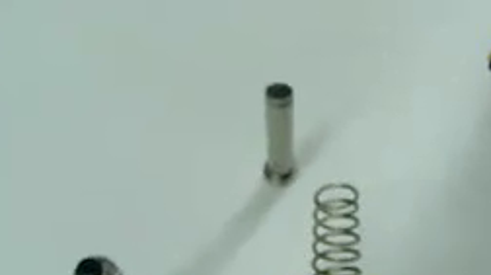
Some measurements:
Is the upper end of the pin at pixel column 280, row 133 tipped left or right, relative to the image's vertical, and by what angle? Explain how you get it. Ends: upper column 279, row 82; lower column 281, row 184
Result: 1 degree left
